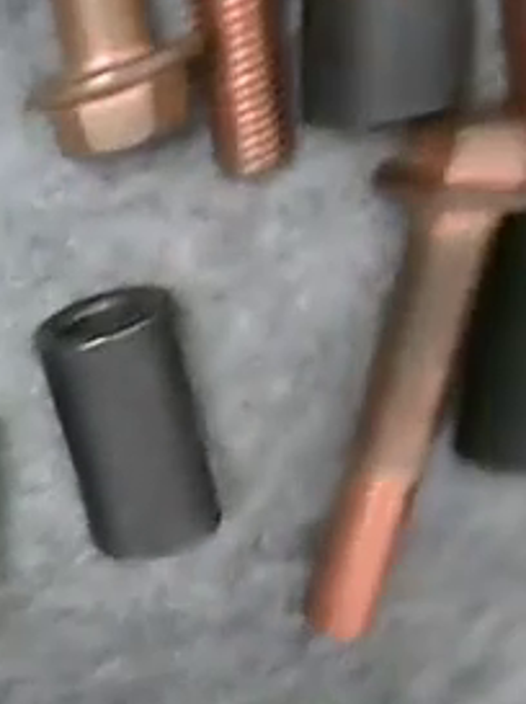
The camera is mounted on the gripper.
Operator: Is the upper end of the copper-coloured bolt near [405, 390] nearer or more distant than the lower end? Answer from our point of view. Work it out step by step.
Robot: Ends: upper [479, 116]; lower [336, 638]
Axis, lower to upper (right, down, forward): (0.14, -0.92, -0.36)
Result: nearer
